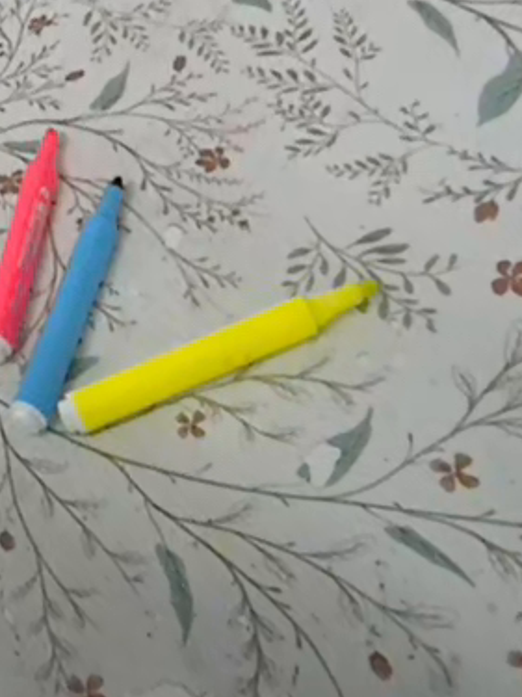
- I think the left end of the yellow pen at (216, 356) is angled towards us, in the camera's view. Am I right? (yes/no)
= Yes.
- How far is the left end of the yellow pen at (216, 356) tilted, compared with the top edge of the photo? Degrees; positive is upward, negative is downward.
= -23
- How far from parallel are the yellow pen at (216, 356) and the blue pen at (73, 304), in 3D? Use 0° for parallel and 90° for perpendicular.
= 50 degrees.
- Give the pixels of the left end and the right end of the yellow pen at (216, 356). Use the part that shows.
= (66, 420) and (378, 287)
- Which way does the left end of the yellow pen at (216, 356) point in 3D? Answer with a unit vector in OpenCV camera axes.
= (-0.90, 0.40, -0.18)
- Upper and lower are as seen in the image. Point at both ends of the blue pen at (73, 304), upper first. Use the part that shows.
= (120, 183) and (26, 426)
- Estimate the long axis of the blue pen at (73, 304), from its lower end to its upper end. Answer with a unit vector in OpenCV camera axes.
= (0.24, -0.79, 0.56)
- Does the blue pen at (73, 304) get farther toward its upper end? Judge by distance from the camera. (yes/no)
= Yes.
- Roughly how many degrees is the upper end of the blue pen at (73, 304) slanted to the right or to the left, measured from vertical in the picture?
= 21 degrees right.
